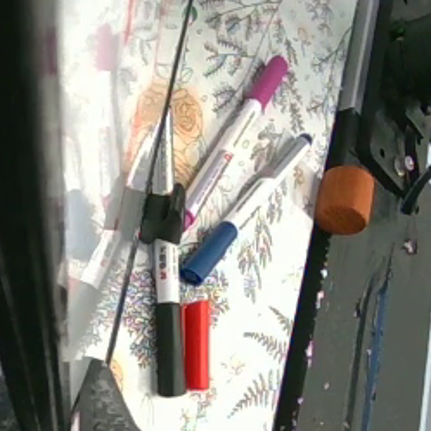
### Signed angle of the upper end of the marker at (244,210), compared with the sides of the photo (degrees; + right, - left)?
40

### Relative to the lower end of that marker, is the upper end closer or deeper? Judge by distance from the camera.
deeper

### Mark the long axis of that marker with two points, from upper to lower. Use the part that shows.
(306,136) and (185,281)

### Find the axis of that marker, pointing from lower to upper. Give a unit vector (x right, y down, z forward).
(0.44, -0.52, 0.73)

